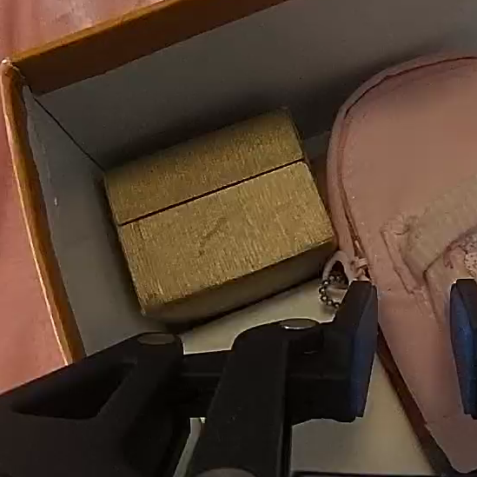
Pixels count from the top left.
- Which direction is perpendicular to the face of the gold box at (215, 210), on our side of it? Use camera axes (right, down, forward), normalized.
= x=-0.09, y=-0.19, z=-0.98
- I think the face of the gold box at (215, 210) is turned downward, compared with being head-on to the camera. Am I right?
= nope
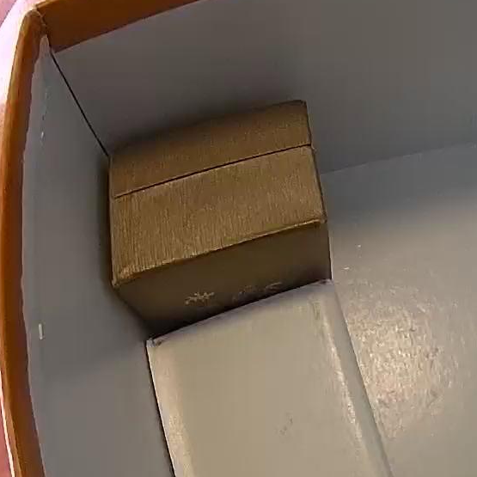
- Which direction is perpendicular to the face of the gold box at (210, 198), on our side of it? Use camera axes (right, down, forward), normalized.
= x=-0.16, y=-0.44, z=-0.88
